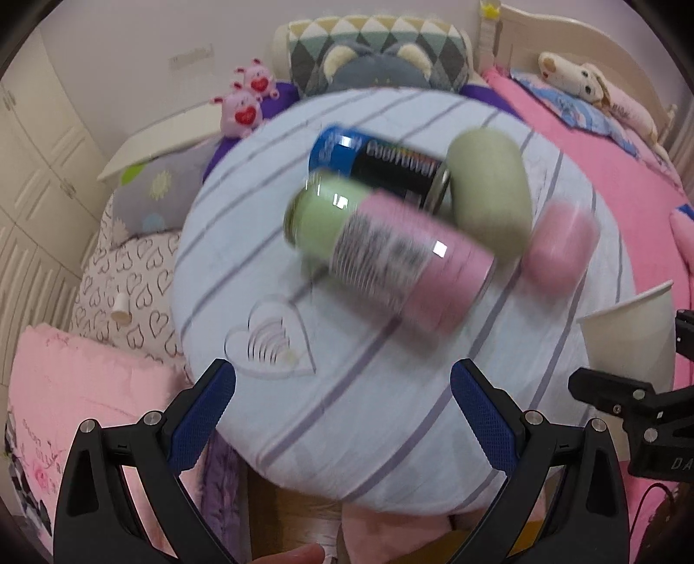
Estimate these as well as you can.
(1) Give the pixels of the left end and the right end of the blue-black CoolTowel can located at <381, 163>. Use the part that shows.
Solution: <315, 139> and <446, 192>
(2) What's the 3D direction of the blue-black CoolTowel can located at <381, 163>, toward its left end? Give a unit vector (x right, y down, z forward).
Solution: (-0.83, -0.49, 0.26)
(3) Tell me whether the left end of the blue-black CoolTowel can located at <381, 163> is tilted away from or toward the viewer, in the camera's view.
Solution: away from the viewer
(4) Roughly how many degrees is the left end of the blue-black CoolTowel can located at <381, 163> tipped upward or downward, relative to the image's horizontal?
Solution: 22° upward
